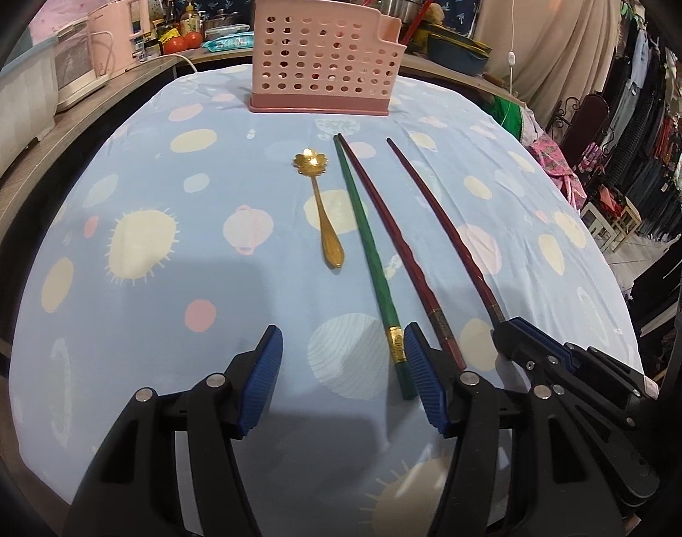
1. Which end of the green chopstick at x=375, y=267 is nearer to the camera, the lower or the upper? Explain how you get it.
Ends: lower x=410, y=399; upper x=334, y=135
Axis, upper to lower (right, down, forward): x=0.17, y=0.83, z=-0.53
Result: The lower end
